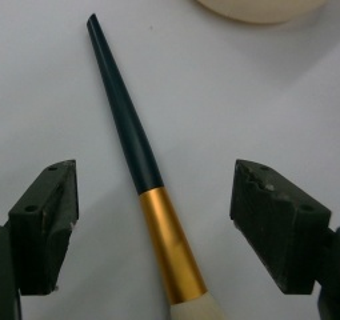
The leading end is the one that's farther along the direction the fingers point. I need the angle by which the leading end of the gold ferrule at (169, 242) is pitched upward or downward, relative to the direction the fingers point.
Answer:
55 degrees upward
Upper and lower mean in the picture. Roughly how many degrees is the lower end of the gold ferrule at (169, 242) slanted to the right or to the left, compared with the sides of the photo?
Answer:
19 degrees to the right
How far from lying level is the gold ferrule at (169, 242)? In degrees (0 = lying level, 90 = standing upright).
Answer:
0 degrees
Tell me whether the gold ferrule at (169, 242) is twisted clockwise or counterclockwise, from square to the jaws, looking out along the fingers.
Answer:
Counterclockwise
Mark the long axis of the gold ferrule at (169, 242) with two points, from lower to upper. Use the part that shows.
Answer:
(189, 299) and (152, 190)
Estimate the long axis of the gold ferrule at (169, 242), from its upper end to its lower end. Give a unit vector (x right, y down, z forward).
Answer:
(0.34, 0.91, -0.25)
